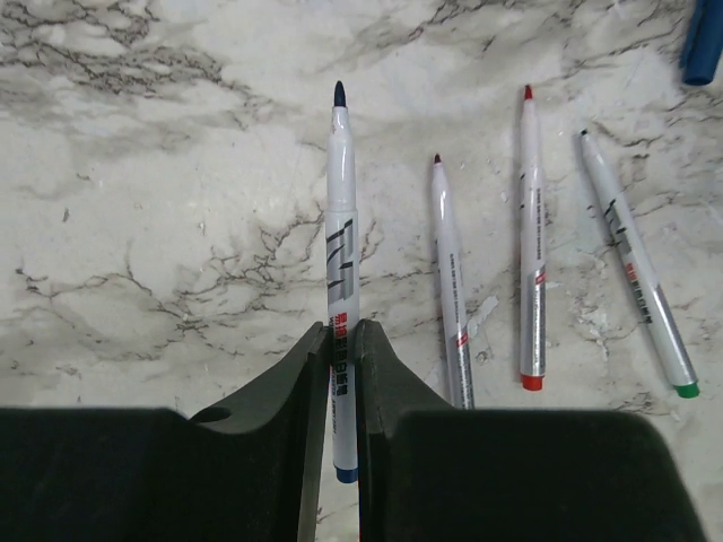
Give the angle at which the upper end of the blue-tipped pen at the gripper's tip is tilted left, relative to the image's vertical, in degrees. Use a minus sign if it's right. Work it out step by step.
Ends: upper (338,81); lower (344,483)
Result: 1

